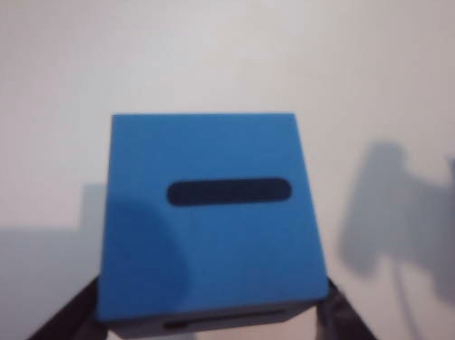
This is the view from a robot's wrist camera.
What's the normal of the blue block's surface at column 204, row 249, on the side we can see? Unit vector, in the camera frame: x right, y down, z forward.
x=0.10, y=-0.41, z=-0.91

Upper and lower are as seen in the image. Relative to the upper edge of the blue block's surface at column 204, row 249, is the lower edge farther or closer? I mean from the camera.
Closer

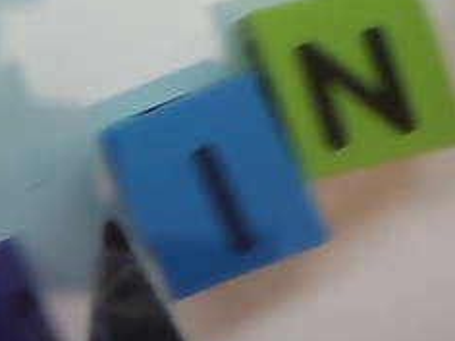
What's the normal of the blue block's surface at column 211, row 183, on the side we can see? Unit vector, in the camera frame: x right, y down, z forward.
x=0.07, y=0.15, z=-0.99

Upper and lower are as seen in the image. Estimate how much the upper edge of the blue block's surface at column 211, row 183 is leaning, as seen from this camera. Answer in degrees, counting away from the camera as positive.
-9

